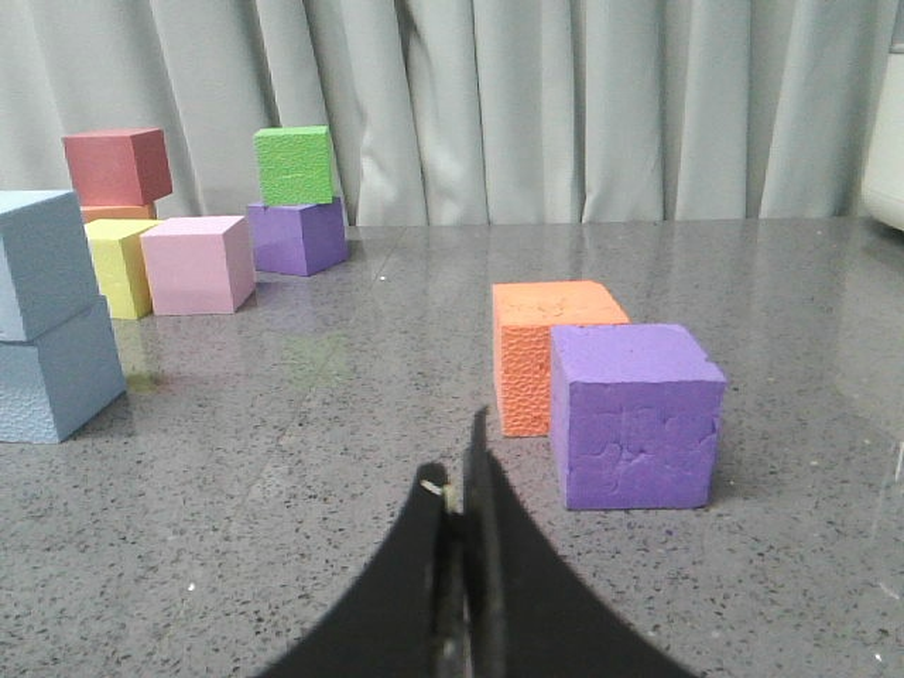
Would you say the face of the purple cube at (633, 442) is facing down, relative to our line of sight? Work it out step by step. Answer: Normal (right, down, forward): [-0.01, 0.38, -0.93]
Result: yes
